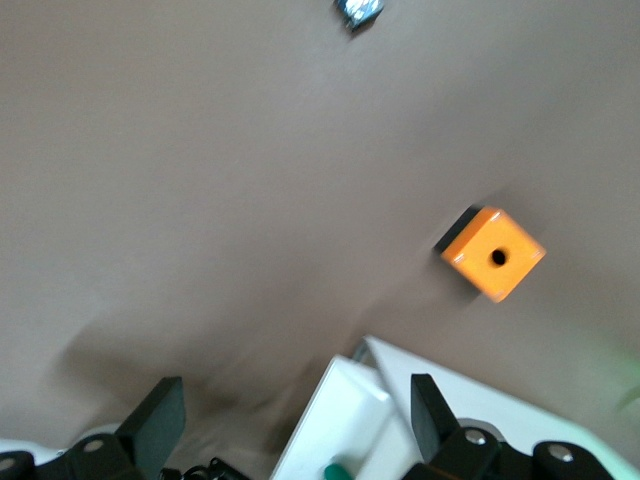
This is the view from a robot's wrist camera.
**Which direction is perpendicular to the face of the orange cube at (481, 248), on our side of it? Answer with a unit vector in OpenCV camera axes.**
[0.06, 0.20, -0.98]

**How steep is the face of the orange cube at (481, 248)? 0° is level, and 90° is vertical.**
1 degree

